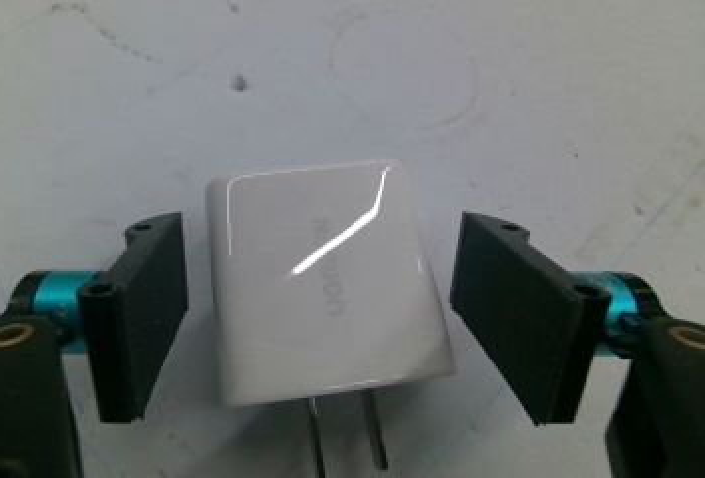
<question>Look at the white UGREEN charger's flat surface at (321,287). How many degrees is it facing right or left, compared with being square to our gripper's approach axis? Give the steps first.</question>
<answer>Normal (right, down, forward): [0.13, -0.35, -0.93]
Fingers: [-0.15, -0.30, 0.94]
Result: left by 1 degree</answer>
